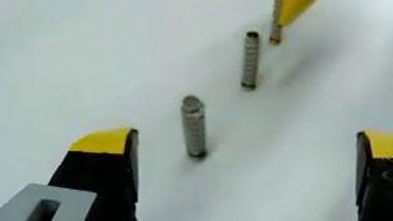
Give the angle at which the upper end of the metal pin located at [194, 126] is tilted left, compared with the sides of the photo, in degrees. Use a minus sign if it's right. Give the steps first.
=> Ends: upper [191, 95]; lower [197, 158]
Result: 6
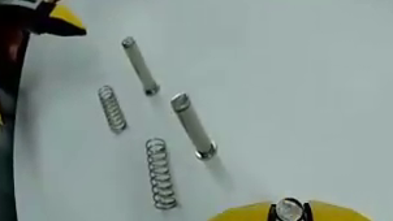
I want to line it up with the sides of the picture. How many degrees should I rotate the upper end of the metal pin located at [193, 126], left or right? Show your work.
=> Ends: upper [176, 95]; lower [210, 157]
Result: Turn it 29 degrees right.
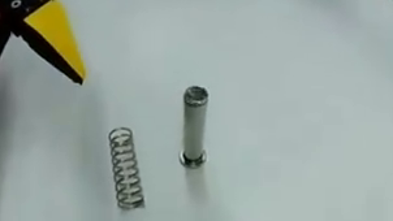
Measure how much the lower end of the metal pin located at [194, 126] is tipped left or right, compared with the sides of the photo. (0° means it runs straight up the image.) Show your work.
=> Ends: lower [193, 167]; upper [195, 86]
Result: 2 degrees left.
